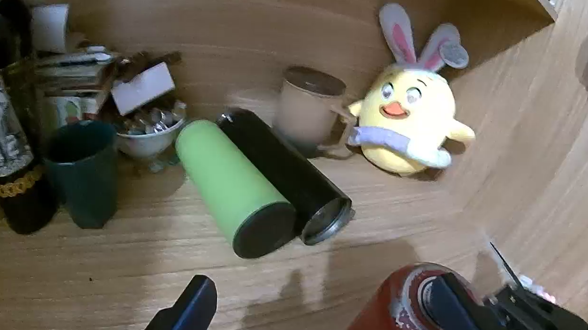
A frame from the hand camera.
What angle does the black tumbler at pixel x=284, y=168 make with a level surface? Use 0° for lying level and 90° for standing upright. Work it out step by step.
Ends: upper x=228, y=108; lower x=341, y=228
Axis, lower to upper (right, down, forward): (-0.57, -0.58, 0.58)
Up: (0.24, -0.82, -0.52)
Result: 3 deg.

